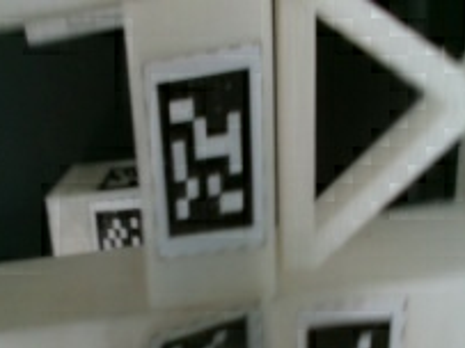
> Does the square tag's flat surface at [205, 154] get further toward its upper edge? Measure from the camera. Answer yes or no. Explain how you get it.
Normal (right, down, forward): (0.00, 0.22, -0.97)
Result: No
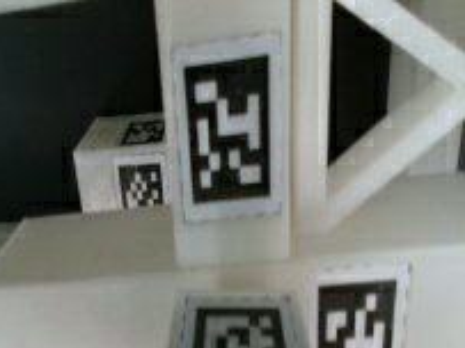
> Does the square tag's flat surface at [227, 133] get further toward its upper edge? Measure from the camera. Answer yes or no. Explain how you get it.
Normal (right, down, forward): (-0.02, 0.32, -0.95)
Result: No
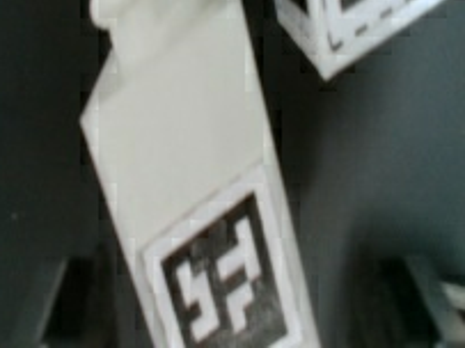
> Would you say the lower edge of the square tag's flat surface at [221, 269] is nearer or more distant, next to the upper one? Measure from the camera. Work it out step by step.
Normal (right, down, forward): (0.14, 0.39, -0.91)
Result: More distant
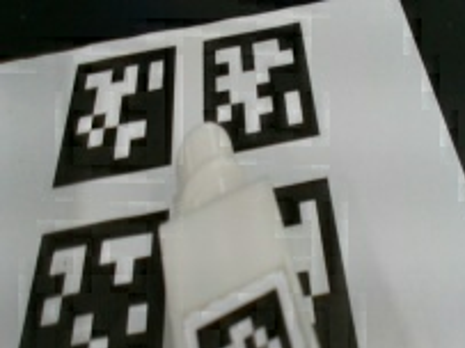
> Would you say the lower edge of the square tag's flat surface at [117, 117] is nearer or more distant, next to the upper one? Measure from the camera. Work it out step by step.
Normal (right, down, forward): (-0.11, -0.73, -0.67)
Result: Nearer
